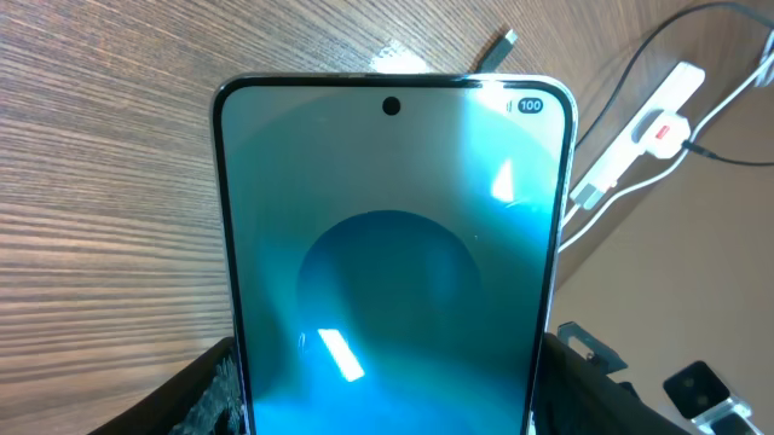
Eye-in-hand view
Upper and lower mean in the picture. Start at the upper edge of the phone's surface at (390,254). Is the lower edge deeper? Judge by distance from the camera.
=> Yes.
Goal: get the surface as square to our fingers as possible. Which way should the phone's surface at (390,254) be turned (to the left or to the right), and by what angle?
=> 0 deg.
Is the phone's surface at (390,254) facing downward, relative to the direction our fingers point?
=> No.
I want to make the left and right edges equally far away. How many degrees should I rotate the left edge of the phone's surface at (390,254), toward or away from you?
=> 0 deg.
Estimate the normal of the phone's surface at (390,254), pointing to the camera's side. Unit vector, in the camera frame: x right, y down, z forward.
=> [-0.01, 0.30, -0.96]
